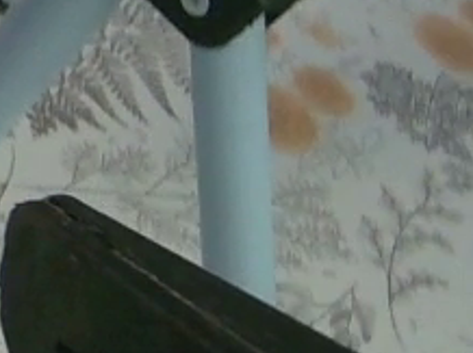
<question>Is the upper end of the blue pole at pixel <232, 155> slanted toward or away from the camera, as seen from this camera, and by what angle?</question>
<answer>Toward by 35 deg.</answer>
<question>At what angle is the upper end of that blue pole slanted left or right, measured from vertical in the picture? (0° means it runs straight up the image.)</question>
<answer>Left by 3 deg.</answer>
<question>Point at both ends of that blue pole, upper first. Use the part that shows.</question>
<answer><225, 21> and <240, 296></answer>
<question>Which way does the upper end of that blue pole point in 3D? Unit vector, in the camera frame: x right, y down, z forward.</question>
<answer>(0.02, -0.81, -0.58)</answer>
